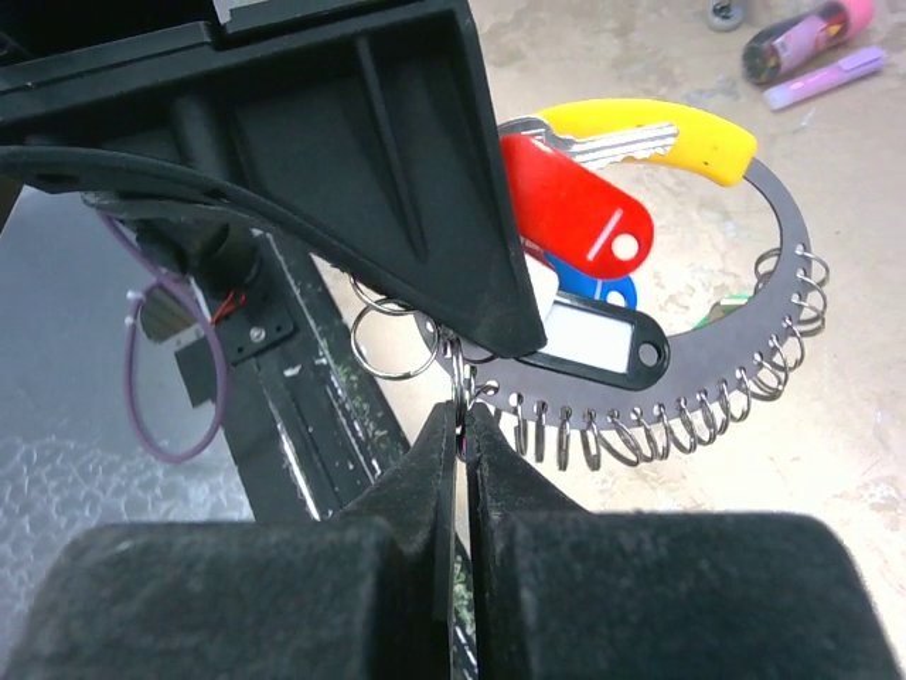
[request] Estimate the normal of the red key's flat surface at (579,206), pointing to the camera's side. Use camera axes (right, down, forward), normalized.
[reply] (-0.27, 0.19, -0.94)
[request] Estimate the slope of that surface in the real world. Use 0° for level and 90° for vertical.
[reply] 36 deg.
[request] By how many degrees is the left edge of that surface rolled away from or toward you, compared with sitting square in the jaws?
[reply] 15 deg away from me.
